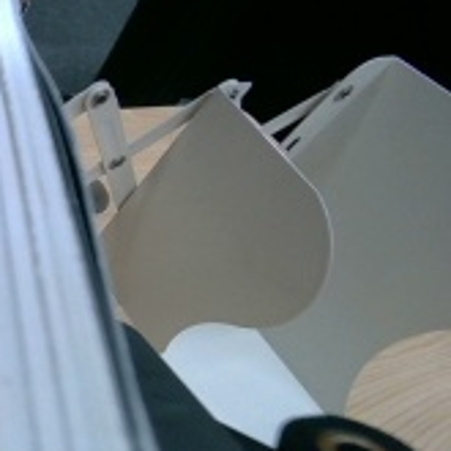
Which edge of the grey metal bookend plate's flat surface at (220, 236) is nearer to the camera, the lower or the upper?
Upper
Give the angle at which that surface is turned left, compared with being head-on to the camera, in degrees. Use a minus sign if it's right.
41
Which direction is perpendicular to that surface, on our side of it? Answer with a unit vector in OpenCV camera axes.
[-0.64, 0.14, -0.75]
